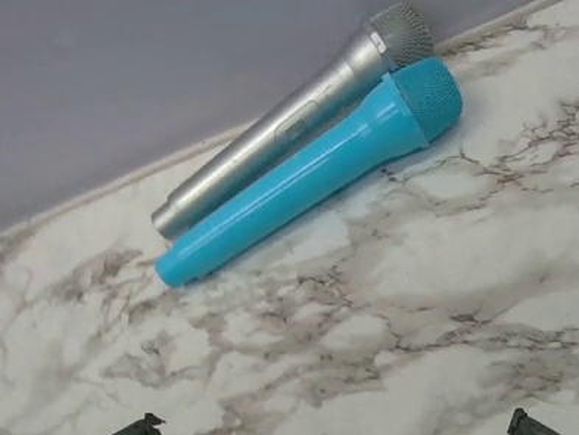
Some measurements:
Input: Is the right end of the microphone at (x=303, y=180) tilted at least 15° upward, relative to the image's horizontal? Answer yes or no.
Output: yes
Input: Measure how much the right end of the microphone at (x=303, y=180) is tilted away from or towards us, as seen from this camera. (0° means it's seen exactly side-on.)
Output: 15° towards
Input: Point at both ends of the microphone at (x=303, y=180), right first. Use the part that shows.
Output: (x=454, y=80) and (x=161, y=278)
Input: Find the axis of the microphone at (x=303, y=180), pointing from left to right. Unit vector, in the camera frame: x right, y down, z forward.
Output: [0.80, -0.52, -0.28]
